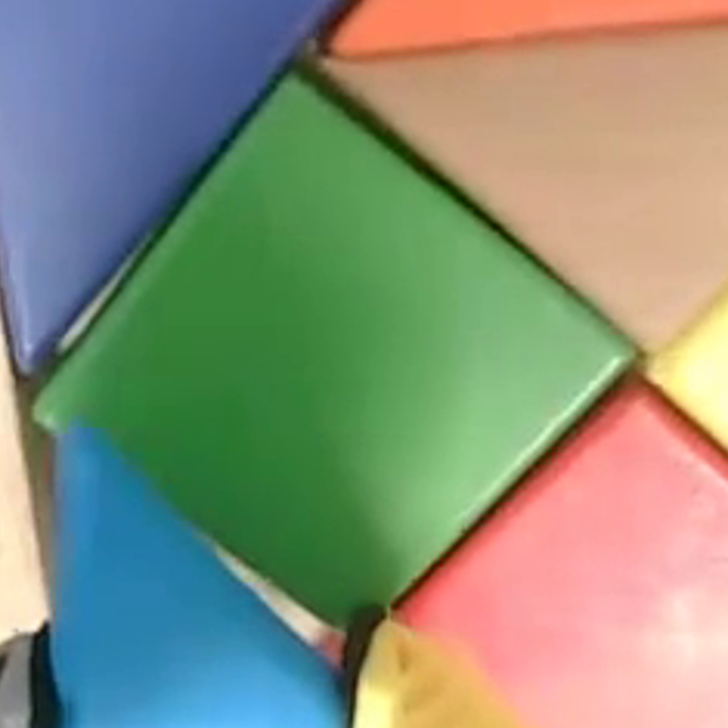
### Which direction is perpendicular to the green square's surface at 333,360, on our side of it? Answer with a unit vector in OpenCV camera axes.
x=0.01, y=0.37, z=-0.93

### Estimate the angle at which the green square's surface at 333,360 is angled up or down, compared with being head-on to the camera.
22° down

